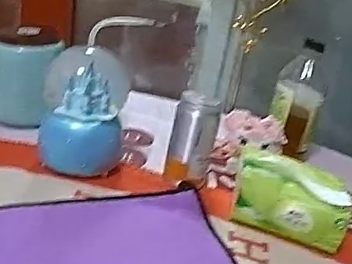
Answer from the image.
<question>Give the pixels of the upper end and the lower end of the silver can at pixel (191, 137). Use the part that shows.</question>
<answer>(201, 92) and (181, 182)</answer>
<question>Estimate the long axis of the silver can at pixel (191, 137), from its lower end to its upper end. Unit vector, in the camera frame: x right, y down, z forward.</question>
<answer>x=0.20, y=-0.94, z=-0.26</answer>
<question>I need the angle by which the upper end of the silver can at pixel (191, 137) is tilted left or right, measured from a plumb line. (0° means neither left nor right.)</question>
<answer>Left by 1°</answer>
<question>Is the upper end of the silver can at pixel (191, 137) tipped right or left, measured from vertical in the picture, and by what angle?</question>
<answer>Right by 12°</answer>
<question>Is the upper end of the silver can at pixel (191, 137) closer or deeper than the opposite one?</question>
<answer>Closer</answer>
